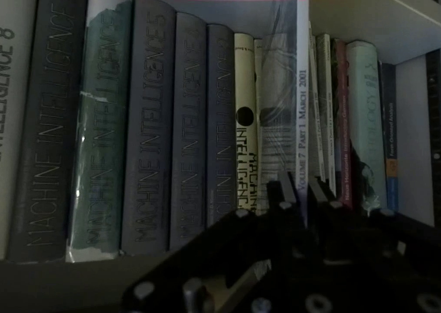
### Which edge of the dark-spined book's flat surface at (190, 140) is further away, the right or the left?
right

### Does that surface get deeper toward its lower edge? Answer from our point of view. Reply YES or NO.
NO

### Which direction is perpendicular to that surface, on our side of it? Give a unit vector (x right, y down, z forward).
[0.50, -0.09, -0.86]

